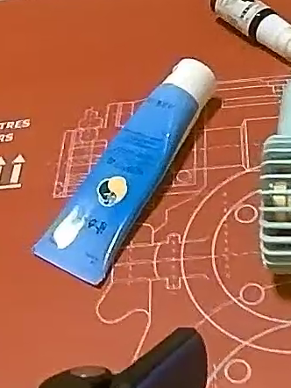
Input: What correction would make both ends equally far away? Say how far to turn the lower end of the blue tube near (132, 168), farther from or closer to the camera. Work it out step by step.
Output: Ends: lower (66, 276); upper (202, 63)
Axis, upper to lower (right, down, forward): [-0.52, 0.82, -0.25]
Result: Turn it farther from the camera by 16 degrees
